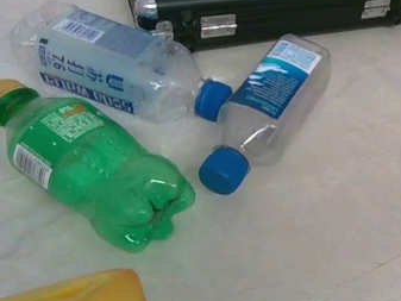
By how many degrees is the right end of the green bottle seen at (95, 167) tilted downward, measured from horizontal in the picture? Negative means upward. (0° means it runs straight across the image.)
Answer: 39
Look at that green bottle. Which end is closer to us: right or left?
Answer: Right.
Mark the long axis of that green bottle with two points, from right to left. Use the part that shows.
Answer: (172, 231) and (6, 95)
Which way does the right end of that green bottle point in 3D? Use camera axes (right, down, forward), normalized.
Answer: [0.72, 0.60, -0.34]
